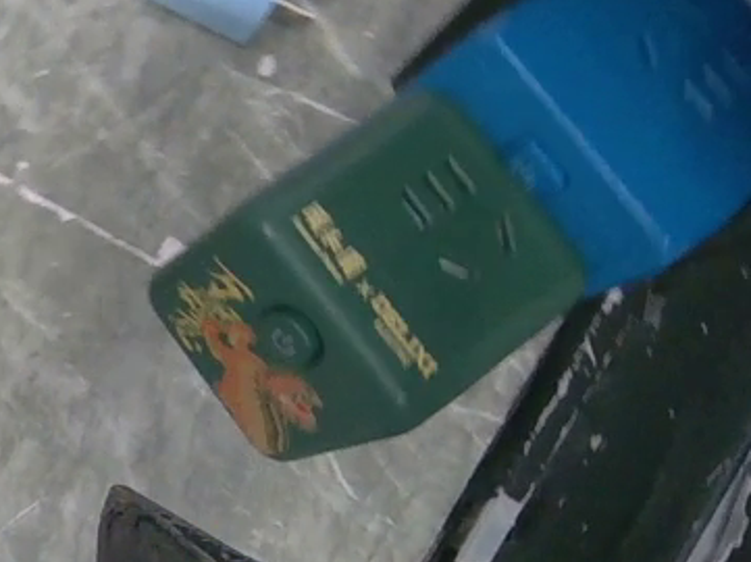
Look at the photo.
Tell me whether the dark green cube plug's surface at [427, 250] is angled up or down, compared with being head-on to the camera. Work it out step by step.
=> Normal (right, down, forward): [0.56, -0.23, -0.80]
Result: up
